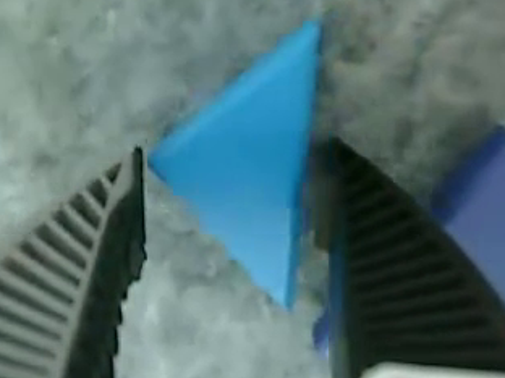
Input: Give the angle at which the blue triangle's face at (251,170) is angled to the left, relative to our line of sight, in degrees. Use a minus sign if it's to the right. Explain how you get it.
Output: Normal (right, down, forward): x=-0.05, y=0.48, z=-0.88
Result: 4
